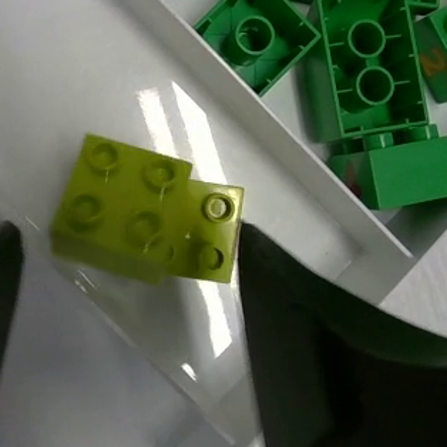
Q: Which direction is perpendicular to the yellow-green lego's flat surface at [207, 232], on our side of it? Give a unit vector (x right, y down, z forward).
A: [0.17, -0.04, -0.99]
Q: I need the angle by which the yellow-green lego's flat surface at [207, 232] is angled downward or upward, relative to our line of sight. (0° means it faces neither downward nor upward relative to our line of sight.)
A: up by 1 degree
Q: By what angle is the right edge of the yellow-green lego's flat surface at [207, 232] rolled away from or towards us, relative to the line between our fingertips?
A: away by 2 degrees
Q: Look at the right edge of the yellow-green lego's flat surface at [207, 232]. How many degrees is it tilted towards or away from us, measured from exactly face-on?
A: away by 8 degrees
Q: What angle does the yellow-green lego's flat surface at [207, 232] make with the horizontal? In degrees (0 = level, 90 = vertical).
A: 7 degrees
